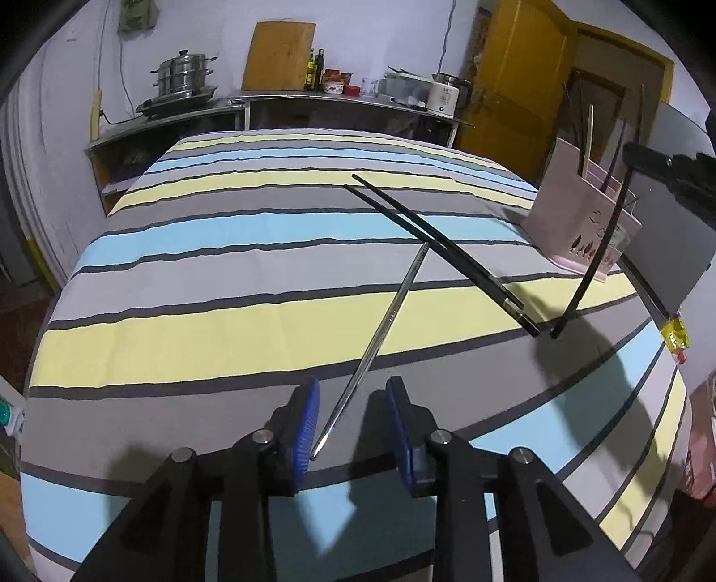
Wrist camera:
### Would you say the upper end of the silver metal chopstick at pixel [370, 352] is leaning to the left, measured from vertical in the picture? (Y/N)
N

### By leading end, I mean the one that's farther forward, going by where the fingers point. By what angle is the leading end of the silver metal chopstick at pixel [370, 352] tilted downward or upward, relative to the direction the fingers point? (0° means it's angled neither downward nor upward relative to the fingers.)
30° upward

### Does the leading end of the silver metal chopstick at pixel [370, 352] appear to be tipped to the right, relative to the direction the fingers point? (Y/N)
Y

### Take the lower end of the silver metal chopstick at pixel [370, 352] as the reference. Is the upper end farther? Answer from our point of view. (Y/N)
Y

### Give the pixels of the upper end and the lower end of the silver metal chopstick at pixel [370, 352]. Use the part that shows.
[427, 242] and [310, 459]

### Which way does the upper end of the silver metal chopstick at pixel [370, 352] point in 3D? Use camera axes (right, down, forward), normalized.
(0.42, -0.59, 0.69)

